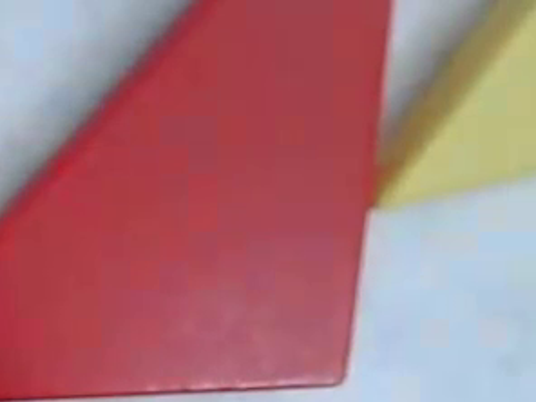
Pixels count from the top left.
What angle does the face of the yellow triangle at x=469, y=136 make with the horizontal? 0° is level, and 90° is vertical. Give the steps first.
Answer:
Normal (right, down, forward): x=0.35, y=0.11, z=-0.93
Up: x=0.34, y=0.10, z=-0.93
Result: 1 degree
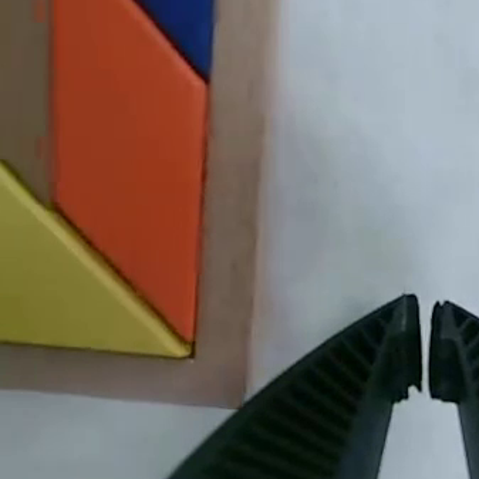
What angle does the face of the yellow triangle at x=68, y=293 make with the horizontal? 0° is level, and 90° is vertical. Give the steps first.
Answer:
Normal (right, down, forward): x=-0.27, y=0.24, z=-0.93
Up: x=-0.27, y=0.20, z=-0.94
Result: 2 degrees
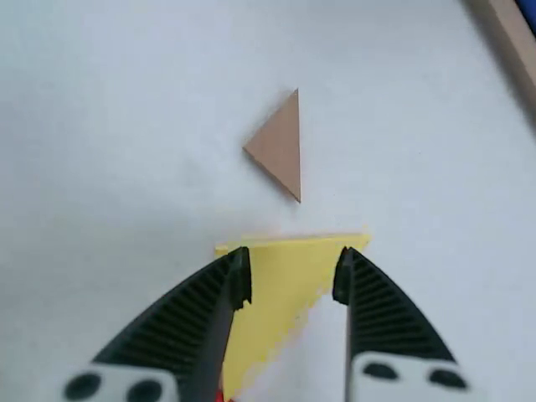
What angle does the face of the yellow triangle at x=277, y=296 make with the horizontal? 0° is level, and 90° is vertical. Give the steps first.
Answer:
Normal (right, down, forward): x=0.02, y=0.08, z=-1.00
Up: x=-0.03, y=0.07, z=-1.00
Result: 3 degrees
